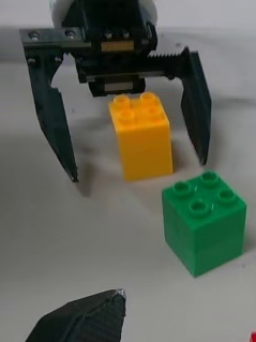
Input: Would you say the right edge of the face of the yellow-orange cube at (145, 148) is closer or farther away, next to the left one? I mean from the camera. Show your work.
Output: Normal (right, down, forward): [0.19, 0.60, -0.78]
Result: Farther away.
